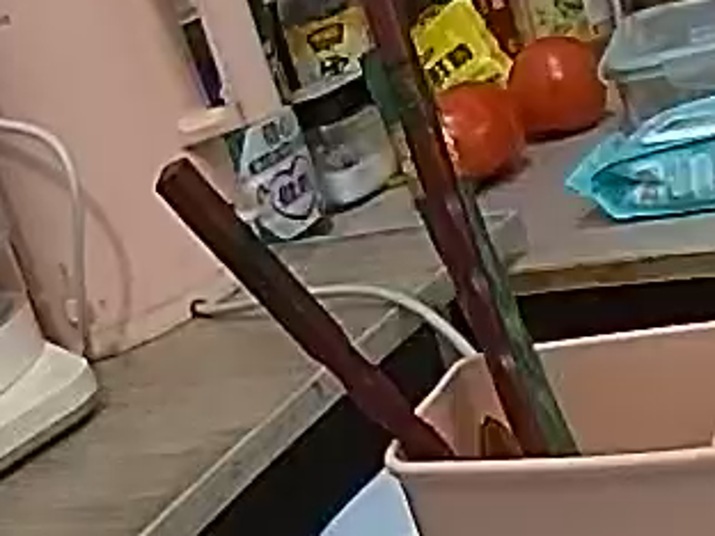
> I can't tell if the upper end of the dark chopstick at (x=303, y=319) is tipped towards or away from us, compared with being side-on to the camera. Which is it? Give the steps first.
Ends: upper (x=165, y=166); lower (x=445, y=470)
Axis, lower to upper (right, down, forward): (-0.65, -0.71, -0.27)
Result: Towards.
